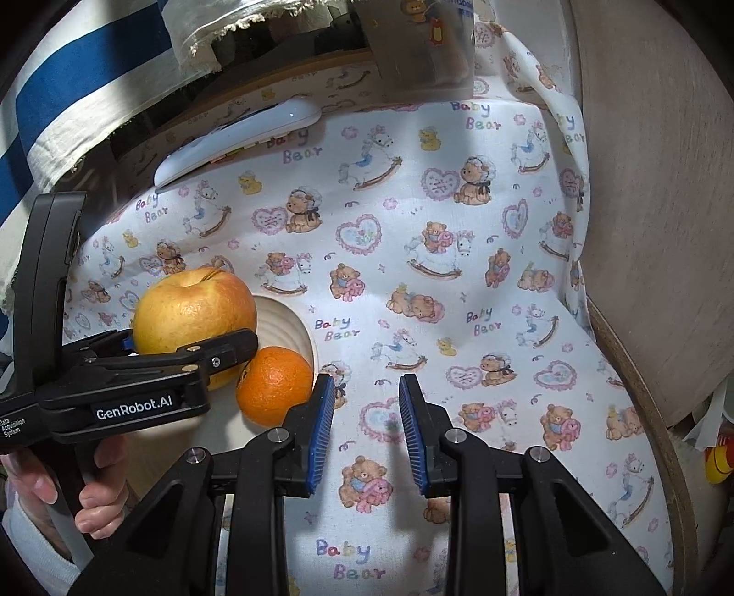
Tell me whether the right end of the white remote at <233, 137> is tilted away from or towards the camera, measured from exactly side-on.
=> towards
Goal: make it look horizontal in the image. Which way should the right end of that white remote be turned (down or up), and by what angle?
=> turn it down by 23 degrees
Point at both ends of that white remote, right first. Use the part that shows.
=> <320, 108> and <151, 180>
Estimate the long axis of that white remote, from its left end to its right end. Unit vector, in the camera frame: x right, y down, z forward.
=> (0.98, -0.12, -0.16)
